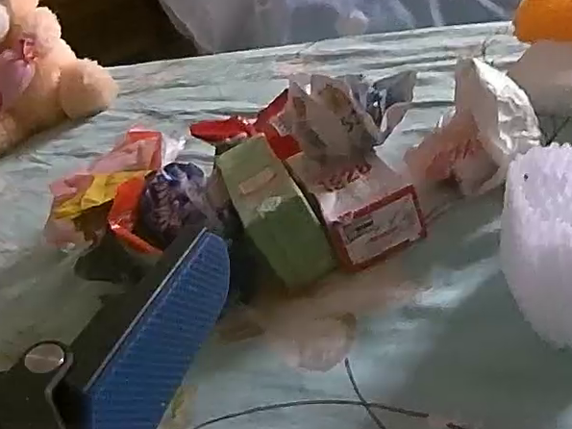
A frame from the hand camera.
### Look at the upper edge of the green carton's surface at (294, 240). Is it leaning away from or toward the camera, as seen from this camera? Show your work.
Normal (right, down, forward): x=0.23, y=0.43, z=-0.87
Result: toward

